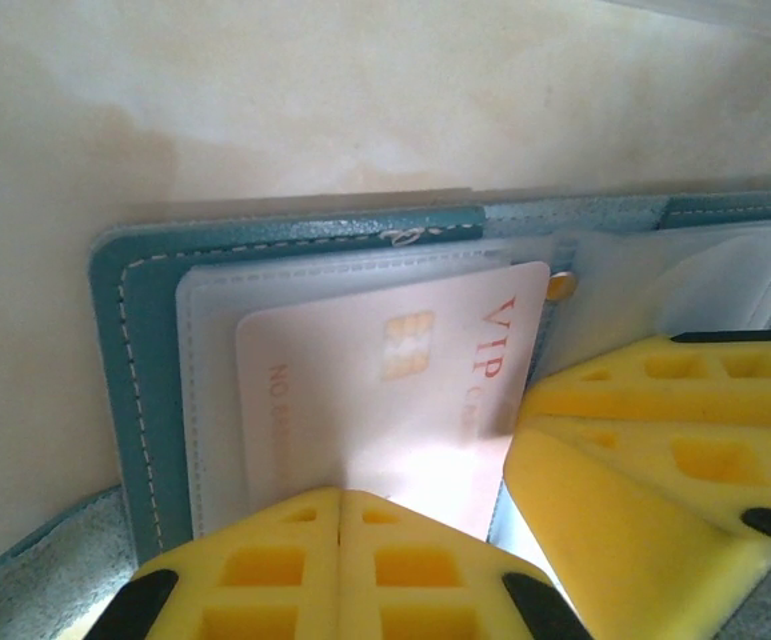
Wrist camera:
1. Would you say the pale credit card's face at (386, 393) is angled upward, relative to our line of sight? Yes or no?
no
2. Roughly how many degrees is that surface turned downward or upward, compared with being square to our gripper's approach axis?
down by 2 degrees
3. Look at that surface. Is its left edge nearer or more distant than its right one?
nearer
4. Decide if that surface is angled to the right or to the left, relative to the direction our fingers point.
right
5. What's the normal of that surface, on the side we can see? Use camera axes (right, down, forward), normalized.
[0.49, 0.42, -0.77]
